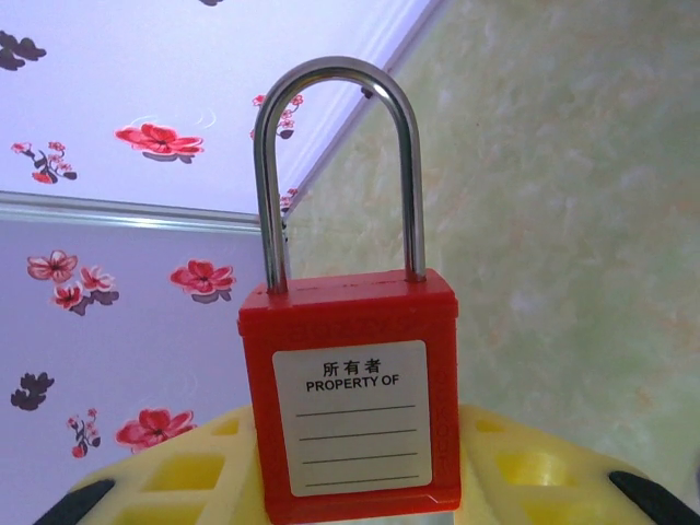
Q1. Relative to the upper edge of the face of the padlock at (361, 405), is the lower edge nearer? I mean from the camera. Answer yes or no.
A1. No.

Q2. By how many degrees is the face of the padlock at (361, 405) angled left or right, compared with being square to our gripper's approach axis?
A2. 1 deg right.

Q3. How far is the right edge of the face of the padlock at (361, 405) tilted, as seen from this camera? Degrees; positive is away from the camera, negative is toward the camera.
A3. 2

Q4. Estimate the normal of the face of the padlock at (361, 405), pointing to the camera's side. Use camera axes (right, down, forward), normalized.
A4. (0.00, 0.18, -0.98)

